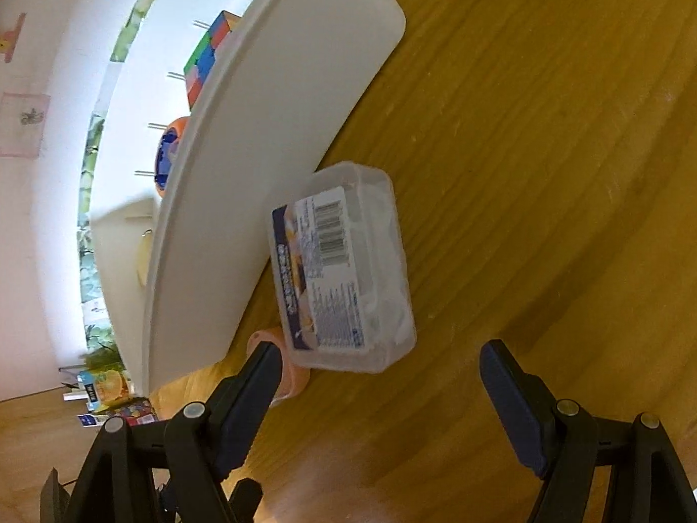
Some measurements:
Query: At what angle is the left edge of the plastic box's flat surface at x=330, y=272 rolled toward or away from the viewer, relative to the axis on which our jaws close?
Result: 28 deg away
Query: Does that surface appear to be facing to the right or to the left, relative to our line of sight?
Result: left
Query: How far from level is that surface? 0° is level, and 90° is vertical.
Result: 2 deg
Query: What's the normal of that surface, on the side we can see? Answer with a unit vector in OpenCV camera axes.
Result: [-0.56, 0.09, -0.82]
